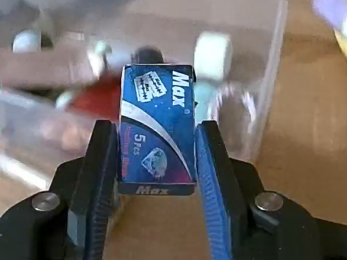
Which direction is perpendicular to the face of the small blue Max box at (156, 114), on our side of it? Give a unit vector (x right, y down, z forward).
x=0.08, y=-0.35, z=-0.93
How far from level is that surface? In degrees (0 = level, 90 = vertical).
21 degrees.
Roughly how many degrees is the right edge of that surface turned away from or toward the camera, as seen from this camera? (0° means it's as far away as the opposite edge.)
2 degrees away from the camera.
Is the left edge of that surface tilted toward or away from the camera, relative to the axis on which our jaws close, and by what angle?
1 degree toward the camera.
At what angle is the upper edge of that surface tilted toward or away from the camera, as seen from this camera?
23 degrees away from the camera.
